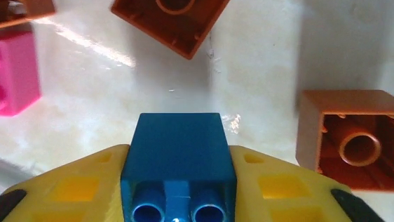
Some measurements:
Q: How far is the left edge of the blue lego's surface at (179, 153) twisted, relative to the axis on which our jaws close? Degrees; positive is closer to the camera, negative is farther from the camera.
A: -2
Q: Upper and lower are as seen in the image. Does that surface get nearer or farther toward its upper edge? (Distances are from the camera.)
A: Farther.
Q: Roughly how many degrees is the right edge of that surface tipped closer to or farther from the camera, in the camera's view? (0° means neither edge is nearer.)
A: Closer to the camera by 2°.
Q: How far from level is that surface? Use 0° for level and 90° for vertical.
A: 86°.
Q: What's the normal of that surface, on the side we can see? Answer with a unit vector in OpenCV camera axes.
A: (0.01, -0.86, -0.50)
